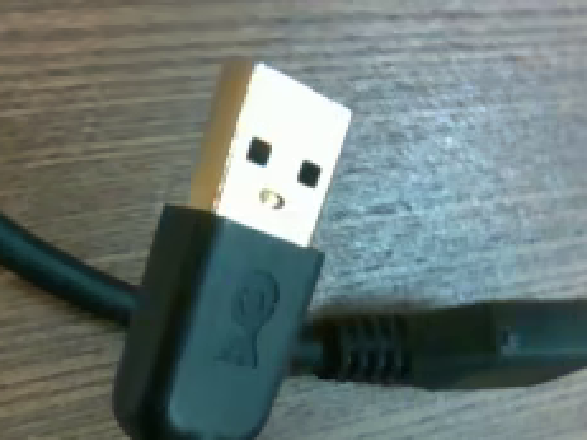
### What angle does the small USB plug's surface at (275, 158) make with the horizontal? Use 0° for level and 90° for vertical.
5 degrees.

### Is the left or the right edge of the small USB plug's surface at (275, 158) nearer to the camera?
Left.

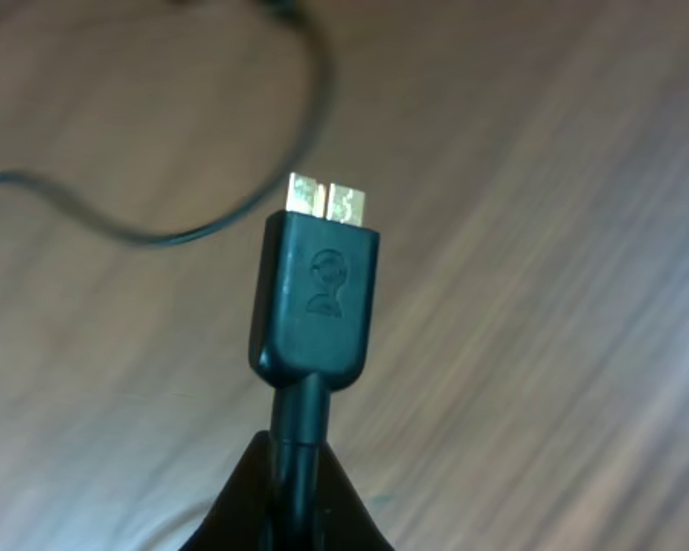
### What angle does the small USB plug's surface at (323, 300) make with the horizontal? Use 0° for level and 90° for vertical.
30 degrees.

